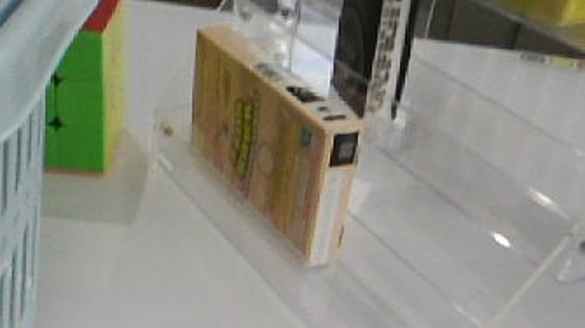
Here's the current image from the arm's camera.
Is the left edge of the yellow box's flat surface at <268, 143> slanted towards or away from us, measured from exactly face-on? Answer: away
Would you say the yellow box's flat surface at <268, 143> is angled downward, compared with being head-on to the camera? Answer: yes
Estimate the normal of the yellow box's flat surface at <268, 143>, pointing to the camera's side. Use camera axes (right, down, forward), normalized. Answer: [-0.85, 0.12, -0.52]
